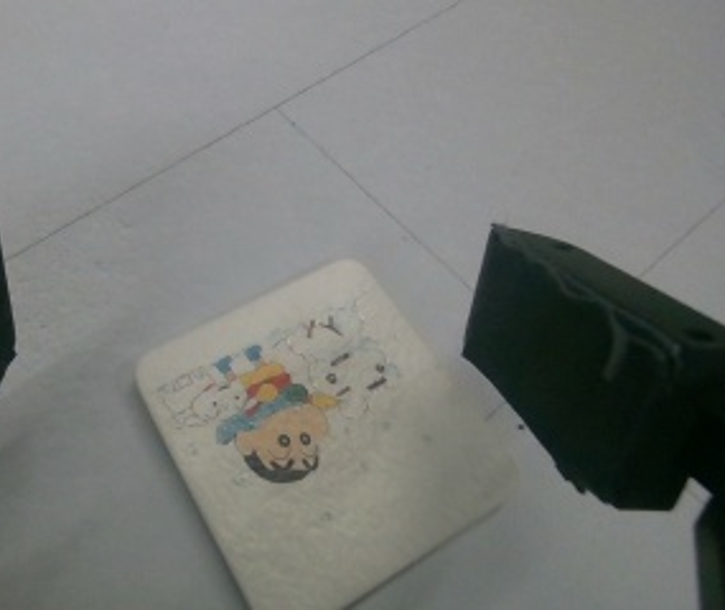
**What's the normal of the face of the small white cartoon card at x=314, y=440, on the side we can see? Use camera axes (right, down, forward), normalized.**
(0.27, -0.44, -0.86)

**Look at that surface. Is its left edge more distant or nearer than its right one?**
nearer

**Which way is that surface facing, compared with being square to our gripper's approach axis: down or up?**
up

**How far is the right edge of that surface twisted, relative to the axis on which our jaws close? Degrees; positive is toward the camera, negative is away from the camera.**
-2

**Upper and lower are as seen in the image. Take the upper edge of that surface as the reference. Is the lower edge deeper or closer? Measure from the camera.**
closer

